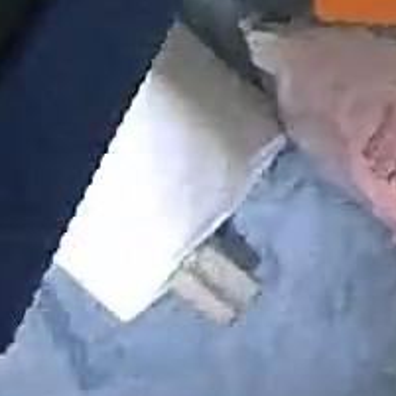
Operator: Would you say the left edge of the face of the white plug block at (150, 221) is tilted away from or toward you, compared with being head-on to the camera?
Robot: Away from me
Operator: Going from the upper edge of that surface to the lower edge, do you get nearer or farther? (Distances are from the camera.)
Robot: Farther
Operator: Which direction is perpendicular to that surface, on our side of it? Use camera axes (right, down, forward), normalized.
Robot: x=-0.42, y=0.38, z=-0.82
